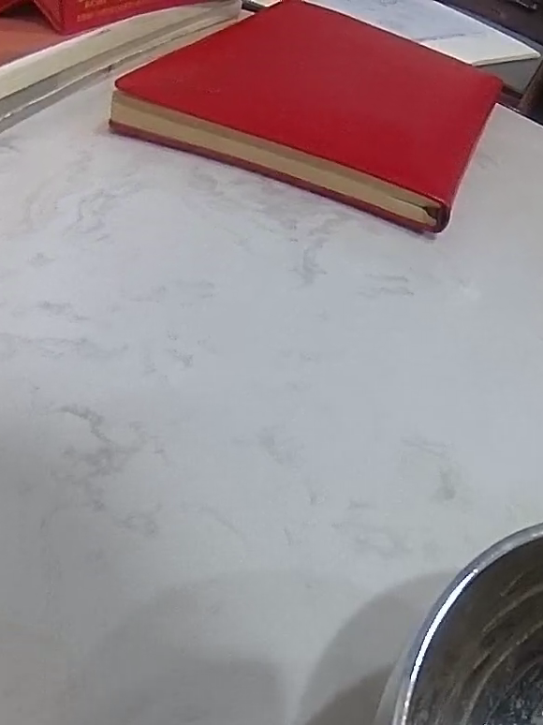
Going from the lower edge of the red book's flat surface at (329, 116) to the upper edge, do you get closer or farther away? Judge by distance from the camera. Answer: farther away
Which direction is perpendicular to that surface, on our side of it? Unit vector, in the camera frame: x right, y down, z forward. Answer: [0.23, -0.67, -0.70]
